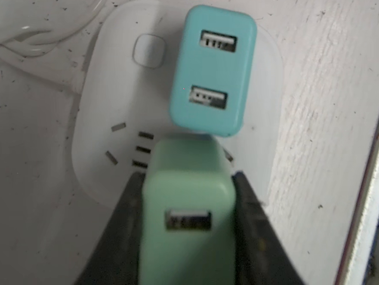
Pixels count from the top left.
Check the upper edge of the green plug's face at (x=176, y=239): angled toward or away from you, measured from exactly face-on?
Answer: toward me
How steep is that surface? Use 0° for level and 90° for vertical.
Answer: 7 deg
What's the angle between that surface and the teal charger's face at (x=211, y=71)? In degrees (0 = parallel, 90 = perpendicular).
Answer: 6 deg
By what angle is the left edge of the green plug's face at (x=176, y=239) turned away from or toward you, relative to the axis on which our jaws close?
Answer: 0 deg
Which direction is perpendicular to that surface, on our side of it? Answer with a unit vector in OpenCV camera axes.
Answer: x=0.02, y=0.29, z=-0.96
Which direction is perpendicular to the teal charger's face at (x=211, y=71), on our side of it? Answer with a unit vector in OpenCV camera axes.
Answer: x=-0.05, y=0.23, z=-0.97
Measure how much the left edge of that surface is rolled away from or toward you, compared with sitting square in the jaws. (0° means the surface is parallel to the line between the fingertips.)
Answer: away from me by 4 deg
